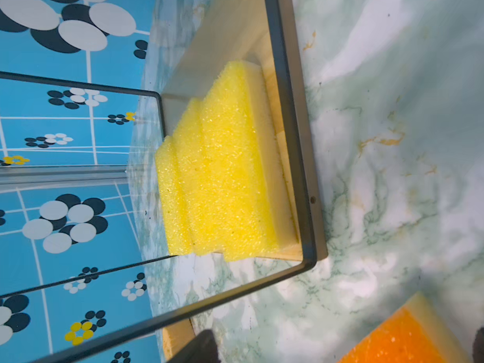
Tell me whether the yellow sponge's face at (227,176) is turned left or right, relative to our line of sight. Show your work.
Normal (right, down, forward): (-0.89, 0.07, -0.44)
Result: left
